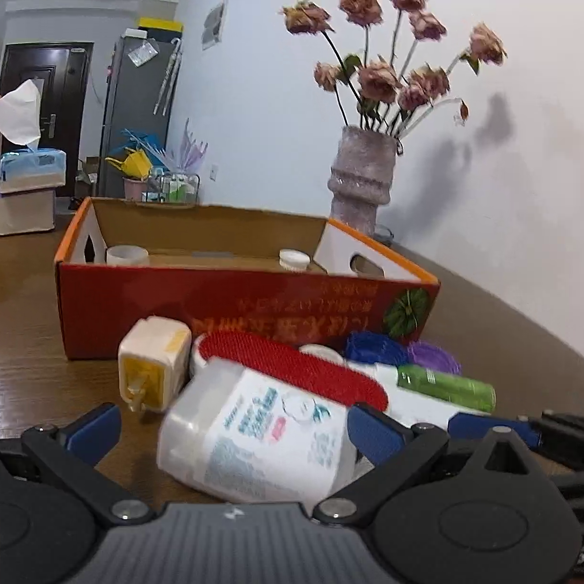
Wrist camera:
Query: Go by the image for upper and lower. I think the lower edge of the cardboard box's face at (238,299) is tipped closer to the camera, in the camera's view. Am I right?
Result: no
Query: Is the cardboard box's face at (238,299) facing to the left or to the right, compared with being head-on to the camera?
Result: right
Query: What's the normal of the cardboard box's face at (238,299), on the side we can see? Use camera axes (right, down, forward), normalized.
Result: (0.42, 0.47, -0.78)
